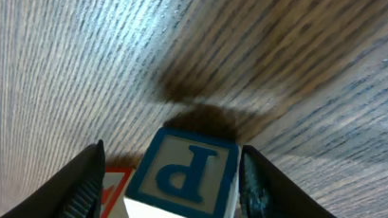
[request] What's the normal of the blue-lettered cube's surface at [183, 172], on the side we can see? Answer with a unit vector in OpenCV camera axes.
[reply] x=-0.09, y=-0.64, z=-0.76
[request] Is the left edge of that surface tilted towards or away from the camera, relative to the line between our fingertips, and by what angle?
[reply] Away from the camera by 8 degrees.
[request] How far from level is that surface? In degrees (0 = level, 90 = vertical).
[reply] 84 degrees.
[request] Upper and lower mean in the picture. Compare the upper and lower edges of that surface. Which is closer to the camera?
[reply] The lower edge.
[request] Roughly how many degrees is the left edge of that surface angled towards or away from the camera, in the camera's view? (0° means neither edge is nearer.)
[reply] Away from the camera by 7 degrees.
